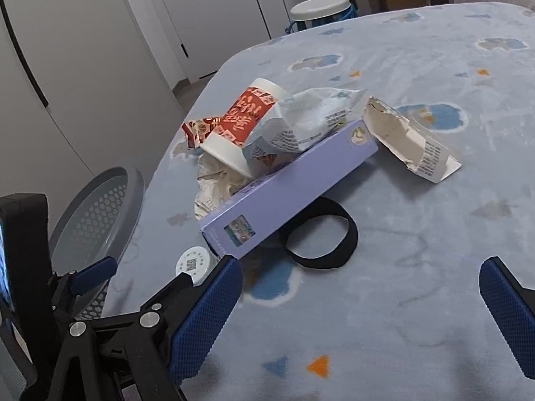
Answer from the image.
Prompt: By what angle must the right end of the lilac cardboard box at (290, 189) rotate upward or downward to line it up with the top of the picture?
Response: Turn it 36° down

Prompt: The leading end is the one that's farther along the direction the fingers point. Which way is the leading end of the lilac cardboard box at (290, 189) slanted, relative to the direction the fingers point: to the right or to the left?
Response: Right

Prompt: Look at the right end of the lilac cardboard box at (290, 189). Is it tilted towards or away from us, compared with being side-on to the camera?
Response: Away

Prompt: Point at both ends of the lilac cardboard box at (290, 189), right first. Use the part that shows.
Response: (371, 132) and (211, 248)

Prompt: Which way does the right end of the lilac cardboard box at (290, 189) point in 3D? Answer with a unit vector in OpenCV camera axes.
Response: x=0.79, y=-0.57, z=0.23

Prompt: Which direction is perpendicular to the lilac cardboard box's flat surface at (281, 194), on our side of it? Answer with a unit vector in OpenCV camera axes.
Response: x=0.29, y=0.01, z=-0.96

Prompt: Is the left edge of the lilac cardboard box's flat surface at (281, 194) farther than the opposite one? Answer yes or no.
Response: No

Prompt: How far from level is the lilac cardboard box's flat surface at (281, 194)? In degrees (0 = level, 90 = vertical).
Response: 59°

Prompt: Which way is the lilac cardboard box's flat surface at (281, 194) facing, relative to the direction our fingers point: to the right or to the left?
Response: Right

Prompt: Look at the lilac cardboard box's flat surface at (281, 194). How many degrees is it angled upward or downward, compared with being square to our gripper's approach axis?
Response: 19° up

